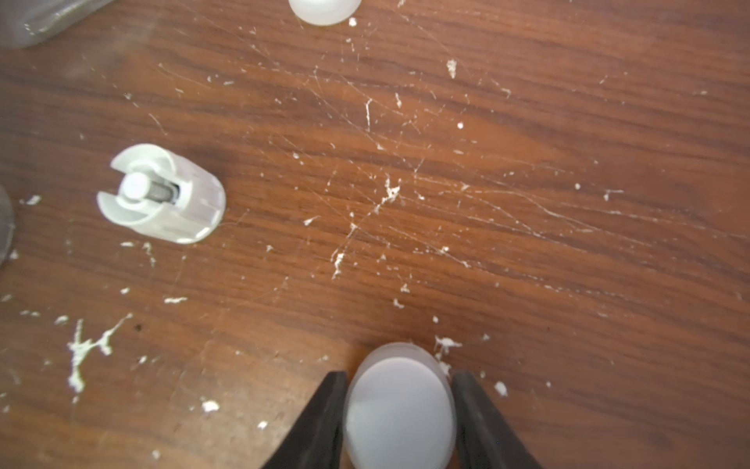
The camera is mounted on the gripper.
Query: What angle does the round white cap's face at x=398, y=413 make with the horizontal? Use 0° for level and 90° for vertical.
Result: 2 degrees
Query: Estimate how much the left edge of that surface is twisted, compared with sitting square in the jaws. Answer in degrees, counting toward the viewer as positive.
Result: 0
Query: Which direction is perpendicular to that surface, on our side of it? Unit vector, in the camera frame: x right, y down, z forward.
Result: [-0.05, -0.22, -0.97]
